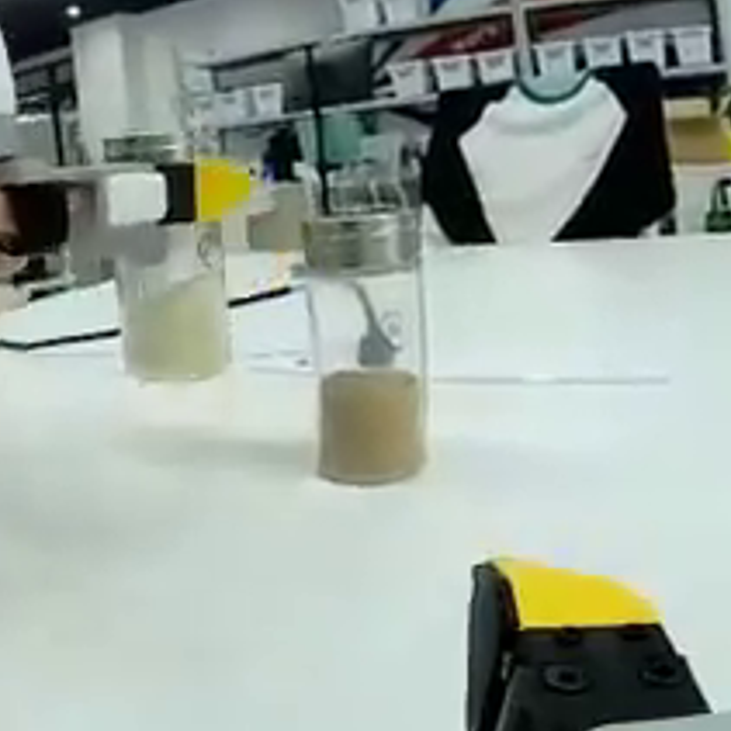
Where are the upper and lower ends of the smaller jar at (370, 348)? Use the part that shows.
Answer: (364, 214) and (371, 483)
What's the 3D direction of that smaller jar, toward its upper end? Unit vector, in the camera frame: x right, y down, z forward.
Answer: (-0.03, -0.96, -0.28)
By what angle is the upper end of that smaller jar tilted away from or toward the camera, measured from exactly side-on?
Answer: 15° toward.
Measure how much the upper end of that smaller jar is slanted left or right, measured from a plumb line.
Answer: 2° right.
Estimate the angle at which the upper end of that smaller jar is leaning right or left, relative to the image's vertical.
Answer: 1° left.
